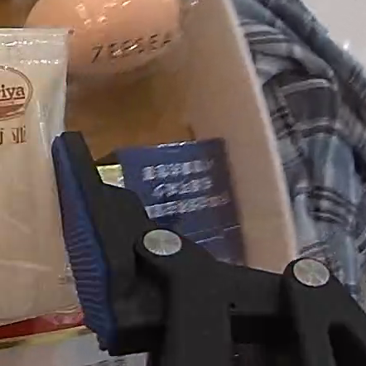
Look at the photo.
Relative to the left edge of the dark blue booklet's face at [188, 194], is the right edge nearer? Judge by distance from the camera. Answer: No
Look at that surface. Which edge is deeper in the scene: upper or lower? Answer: The upper edge
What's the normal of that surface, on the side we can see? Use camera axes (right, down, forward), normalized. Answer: (0.59, -0.23, -0.77)
